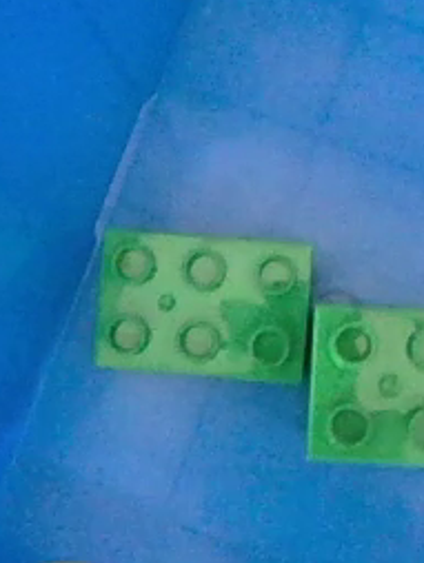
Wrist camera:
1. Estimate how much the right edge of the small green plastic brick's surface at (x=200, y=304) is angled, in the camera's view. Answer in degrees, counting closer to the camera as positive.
5
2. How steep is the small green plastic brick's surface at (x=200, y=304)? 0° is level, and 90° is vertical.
1°
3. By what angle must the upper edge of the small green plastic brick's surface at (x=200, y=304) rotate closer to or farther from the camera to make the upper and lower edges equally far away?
turn it closer to the camera by 1°
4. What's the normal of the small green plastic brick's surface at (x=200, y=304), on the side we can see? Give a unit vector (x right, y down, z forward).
x=-0.08, y=-0.04, z=-1.00
